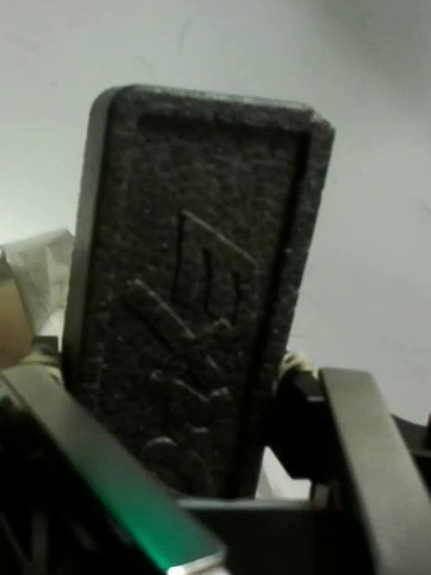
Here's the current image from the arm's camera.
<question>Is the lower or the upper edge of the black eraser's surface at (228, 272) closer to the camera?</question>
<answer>Upper.</answer>
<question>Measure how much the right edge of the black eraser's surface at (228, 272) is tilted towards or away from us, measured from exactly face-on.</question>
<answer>Away by 21 degrees.</answer>
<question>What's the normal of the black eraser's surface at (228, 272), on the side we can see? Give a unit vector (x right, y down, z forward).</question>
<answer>[0.33, 0.21, -0.92]</answer>
